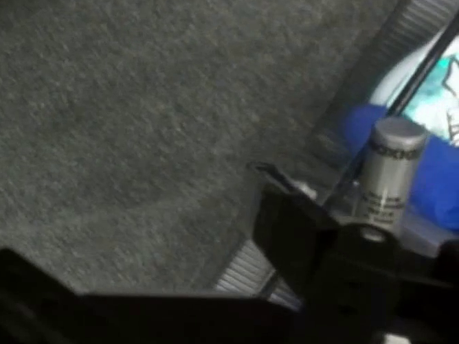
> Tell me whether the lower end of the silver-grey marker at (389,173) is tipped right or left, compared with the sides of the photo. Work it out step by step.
Ends: lower (375,228); upper (403,117)
Result: Left.
